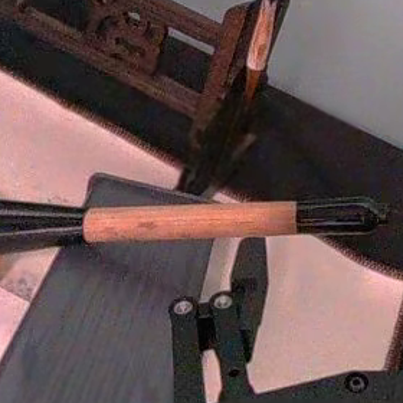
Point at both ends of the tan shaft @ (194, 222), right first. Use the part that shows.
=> (296, 217) and (83, 227)
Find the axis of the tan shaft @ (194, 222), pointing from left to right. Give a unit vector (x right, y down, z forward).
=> x=0.95, y=-0.02, z=-0.31
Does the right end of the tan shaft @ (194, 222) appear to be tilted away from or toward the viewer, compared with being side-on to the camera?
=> toward the viewer
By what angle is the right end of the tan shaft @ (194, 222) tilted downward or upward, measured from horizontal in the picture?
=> 3° upward
